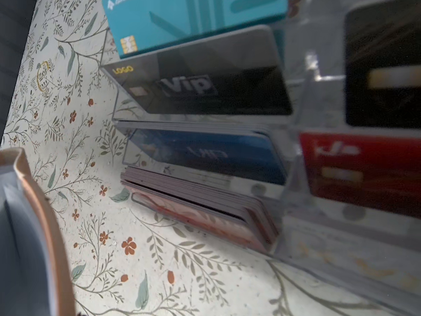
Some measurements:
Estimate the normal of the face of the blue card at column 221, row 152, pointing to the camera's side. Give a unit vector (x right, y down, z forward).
[-0.34, 0.88, -0.33]
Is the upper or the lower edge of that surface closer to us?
upper
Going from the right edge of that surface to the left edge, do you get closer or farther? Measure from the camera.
farther
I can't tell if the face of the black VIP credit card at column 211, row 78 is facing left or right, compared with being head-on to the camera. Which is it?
left
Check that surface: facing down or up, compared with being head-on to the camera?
down
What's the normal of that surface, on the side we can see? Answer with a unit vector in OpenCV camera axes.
[-0.36, 0.87, -0.34]
